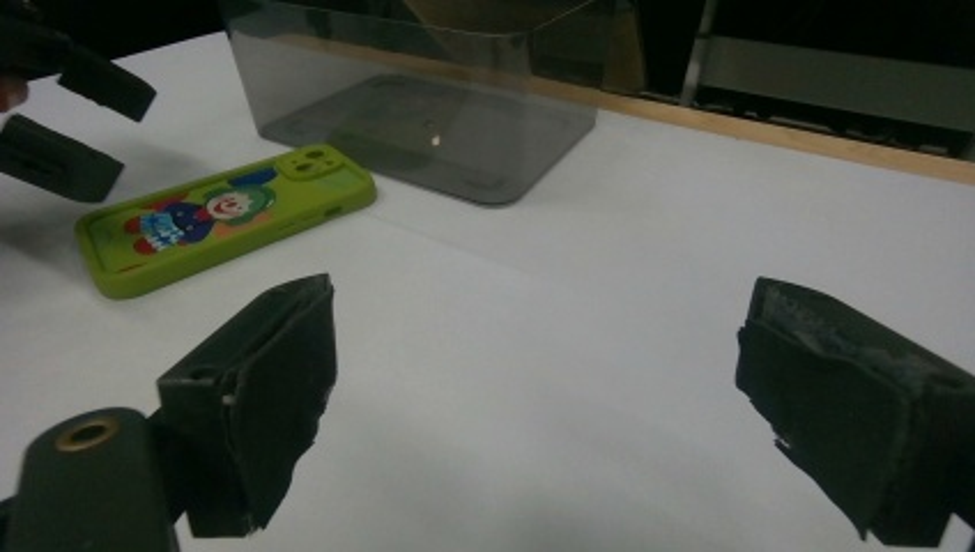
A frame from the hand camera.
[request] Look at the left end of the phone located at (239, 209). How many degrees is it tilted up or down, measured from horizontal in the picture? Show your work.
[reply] Ends: left (84, 264); right (367, 164)
Result: down by 20 degrees
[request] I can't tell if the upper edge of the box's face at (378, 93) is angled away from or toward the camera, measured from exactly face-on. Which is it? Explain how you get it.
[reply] Normal (right, down, forward): [-0.50, 0.55, -0.67]
Result: toward
